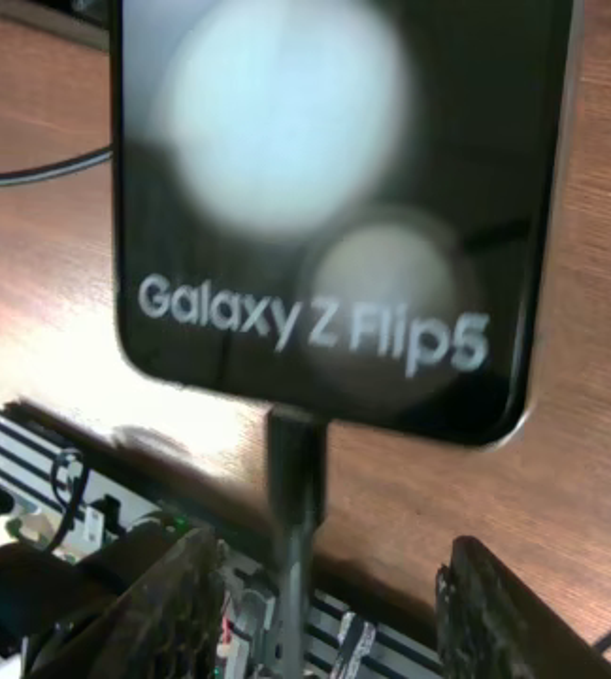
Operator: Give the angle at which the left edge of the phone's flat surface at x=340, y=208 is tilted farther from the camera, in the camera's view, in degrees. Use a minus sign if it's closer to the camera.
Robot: 22
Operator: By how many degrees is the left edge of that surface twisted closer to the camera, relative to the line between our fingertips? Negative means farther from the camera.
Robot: -21
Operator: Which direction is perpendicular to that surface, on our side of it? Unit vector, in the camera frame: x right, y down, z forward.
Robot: (-0.42, 0.17, -0.89)
